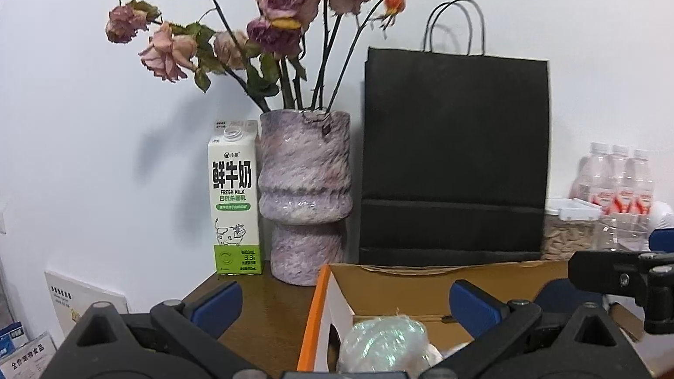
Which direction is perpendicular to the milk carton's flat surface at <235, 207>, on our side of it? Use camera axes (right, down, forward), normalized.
(0.11, 0.14, -0.98)
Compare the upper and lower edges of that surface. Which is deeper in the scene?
Lower
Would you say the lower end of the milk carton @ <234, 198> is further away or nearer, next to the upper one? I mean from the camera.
Further away
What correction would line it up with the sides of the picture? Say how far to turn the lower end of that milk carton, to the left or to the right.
Turn it left by 4 degrees
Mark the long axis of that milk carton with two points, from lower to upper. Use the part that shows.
<241, 275> and <231, 120>
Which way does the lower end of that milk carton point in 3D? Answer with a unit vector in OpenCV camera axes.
(0.02, 0.99, 0.13)
